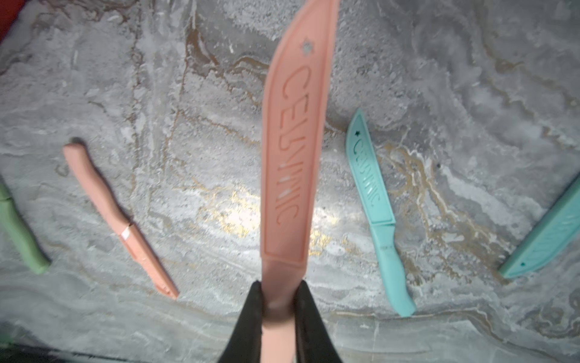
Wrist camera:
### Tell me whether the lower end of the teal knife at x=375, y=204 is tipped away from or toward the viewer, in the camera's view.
away

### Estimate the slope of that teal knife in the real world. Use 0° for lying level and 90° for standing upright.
3°

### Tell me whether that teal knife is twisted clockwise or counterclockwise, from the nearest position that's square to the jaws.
CCW

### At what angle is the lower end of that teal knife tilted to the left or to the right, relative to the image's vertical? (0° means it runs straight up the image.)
15° right

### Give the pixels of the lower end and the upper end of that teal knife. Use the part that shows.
x=404, y=316 and x=350, y=112

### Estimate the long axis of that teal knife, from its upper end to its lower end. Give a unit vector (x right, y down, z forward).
[0.34, 0.92, 0.22]

